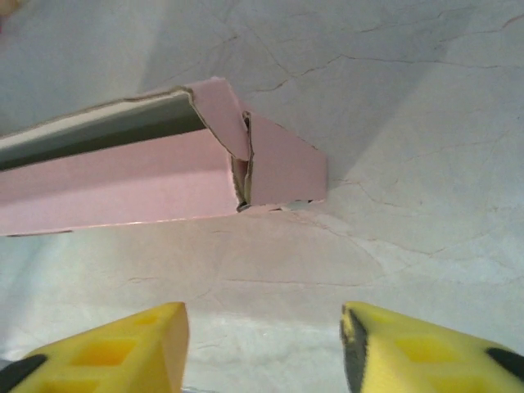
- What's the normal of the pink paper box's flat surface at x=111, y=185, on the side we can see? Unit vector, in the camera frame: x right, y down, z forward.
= x=-0.32, y=0.15, z=-0.94
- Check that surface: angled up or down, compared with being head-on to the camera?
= down
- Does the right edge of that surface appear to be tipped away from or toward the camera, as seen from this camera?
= toward the camera
